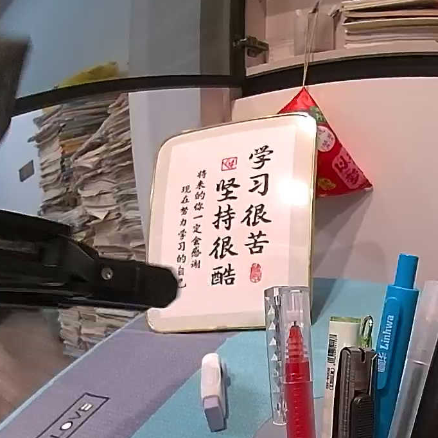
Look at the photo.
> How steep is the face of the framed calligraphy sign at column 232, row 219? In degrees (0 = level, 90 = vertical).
65 degrees
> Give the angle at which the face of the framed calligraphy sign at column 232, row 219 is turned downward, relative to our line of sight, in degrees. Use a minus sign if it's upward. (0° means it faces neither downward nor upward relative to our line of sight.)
-16
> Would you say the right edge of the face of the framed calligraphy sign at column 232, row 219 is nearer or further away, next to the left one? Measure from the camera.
nearer
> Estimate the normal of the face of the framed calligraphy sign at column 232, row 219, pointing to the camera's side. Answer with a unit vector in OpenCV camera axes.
(-0.41, -0.25, -0.88)
